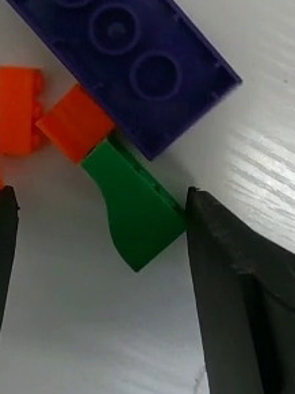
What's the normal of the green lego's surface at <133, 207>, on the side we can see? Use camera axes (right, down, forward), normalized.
[0.01, 0.29, -0.96]
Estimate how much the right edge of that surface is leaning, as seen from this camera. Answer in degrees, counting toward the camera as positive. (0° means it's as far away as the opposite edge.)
1
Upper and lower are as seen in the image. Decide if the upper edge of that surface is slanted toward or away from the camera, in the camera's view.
Toward.
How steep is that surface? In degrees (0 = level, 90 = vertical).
3°.
